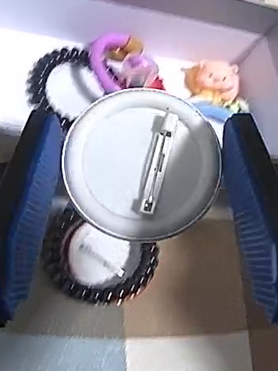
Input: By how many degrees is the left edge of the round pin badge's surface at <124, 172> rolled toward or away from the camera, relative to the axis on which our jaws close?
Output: Toward the camera by 1°
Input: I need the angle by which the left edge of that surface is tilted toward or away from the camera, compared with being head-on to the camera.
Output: 0°
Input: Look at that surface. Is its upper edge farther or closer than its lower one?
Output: Farther
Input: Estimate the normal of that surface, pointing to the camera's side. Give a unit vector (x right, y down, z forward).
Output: (0.03, -0.15, -0.99)
